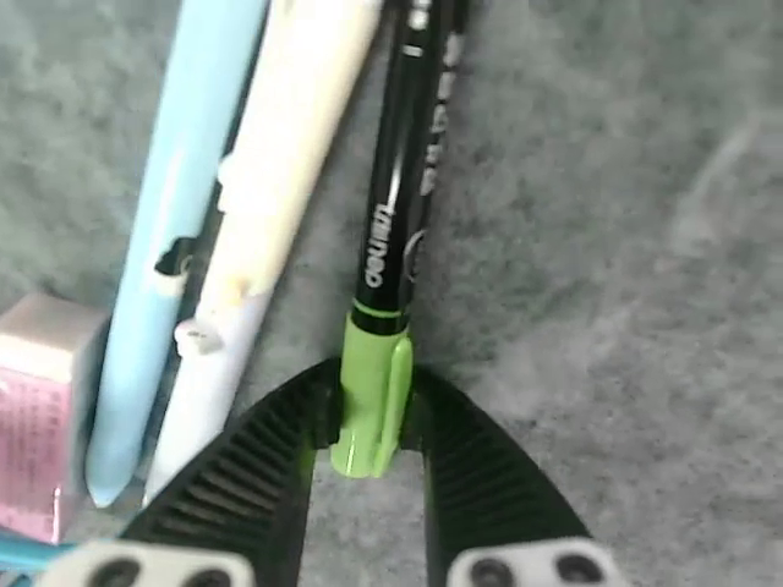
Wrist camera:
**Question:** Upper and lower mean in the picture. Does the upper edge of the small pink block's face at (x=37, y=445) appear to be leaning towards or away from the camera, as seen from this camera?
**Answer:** towards the camera

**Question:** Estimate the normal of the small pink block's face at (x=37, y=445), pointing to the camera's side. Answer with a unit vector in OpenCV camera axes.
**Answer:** [-0.04, 0.48, -0.88]

